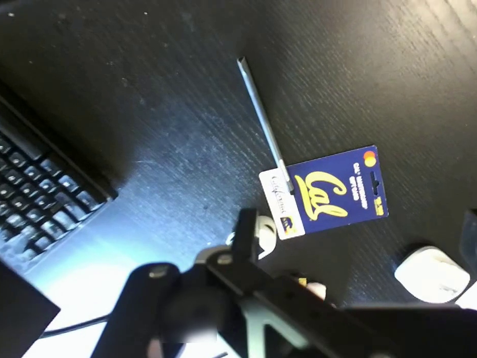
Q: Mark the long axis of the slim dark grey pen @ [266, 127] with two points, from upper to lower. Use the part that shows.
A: [239, 57] and [291, 192]
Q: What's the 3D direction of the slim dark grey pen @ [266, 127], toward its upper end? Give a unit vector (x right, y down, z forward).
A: x=-0.38, y=-0.86, z=-0.33
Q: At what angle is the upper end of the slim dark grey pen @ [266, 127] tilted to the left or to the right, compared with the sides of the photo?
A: 21 deg left
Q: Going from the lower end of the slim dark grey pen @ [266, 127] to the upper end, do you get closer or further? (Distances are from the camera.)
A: Closer
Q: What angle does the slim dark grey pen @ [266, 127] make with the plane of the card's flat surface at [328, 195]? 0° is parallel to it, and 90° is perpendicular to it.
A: 2 deg
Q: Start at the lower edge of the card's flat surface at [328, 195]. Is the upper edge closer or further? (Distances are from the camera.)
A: Closer
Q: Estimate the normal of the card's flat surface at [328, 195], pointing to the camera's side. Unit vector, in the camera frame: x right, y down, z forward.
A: x=-0.15, y=0.44, z=-0.89
